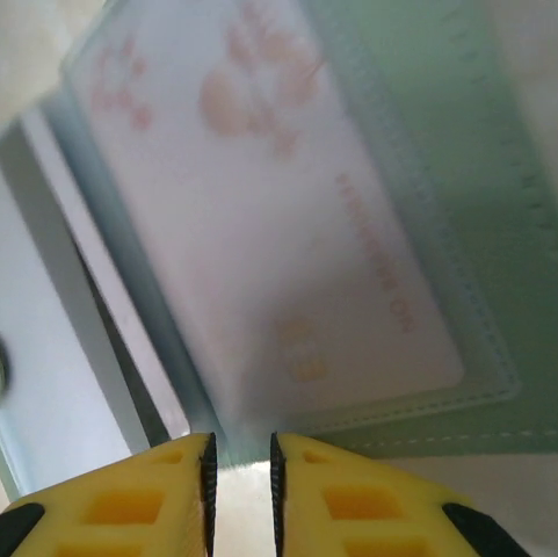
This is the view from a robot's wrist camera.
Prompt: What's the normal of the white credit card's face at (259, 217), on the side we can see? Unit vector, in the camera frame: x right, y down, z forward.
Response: x=-0.24, y=0.12, z=-0.96

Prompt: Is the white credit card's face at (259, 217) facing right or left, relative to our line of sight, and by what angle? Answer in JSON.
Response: {"direction": "left", "degrees": 16}

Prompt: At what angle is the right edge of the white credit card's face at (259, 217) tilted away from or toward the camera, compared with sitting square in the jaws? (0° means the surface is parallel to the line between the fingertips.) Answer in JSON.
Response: {"direction": "toward", "degrees": 19}

